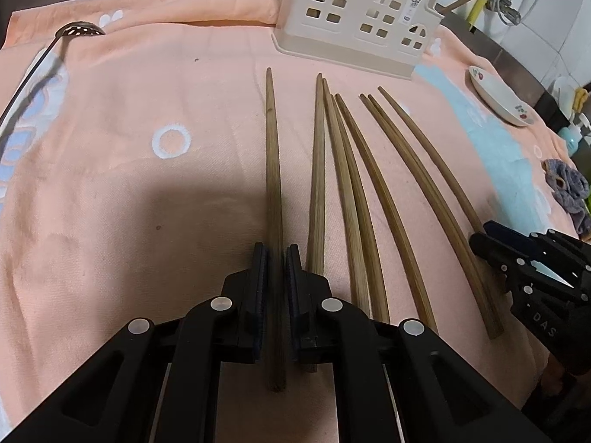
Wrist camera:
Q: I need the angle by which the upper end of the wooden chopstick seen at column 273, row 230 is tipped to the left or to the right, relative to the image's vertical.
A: 1 deg left
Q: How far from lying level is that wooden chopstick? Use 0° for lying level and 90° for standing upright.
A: 1 deg
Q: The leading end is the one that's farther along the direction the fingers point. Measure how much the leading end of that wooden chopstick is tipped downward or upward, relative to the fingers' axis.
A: 39 deg up
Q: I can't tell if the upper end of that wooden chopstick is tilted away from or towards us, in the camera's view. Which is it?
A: away
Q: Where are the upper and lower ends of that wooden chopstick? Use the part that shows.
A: column 270, row 67 and column 277, row 391
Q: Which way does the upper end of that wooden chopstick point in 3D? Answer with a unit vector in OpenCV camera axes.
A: (-0.06, -0.88, 0.47)
